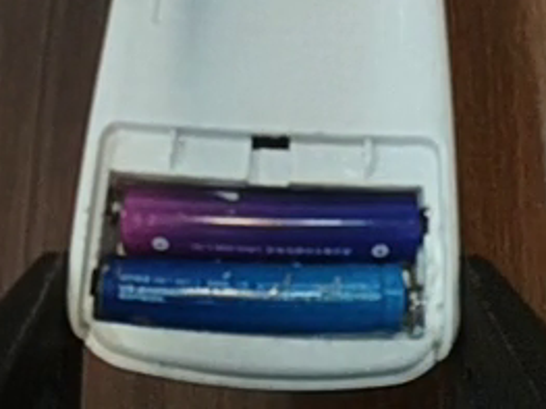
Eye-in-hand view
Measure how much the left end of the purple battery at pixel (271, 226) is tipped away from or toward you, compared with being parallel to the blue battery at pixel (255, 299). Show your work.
Ends: left (118, 215); right (424, 227)
Axis, right to left (right, down, forward): [-1.00, -0.04, 0.01]
Other ends: left (97, 287); right (414, 299)
Other axis, right to left: [-1.00, -0.03, 0.00]
Result: 0°
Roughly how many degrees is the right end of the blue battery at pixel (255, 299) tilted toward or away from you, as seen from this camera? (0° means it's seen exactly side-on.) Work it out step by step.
Ends: right (414, 299); left (97, 287)
Axis, left to right (right, down, forward): [1.00, 0.03, 0.00]
Result: 1° toward me
